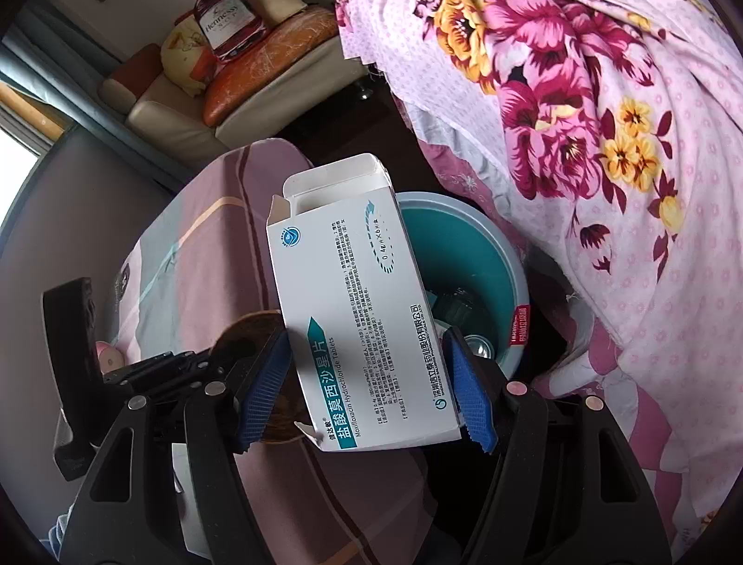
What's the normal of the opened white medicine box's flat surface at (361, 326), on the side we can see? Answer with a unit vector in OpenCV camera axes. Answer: x=-0.13, y=-0.15, z=-0.98
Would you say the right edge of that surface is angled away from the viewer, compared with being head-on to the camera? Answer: No.
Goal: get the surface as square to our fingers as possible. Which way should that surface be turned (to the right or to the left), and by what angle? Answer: Turn it right by 10°.
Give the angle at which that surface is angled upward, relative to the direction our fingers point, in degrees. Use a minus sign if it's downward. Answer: 28
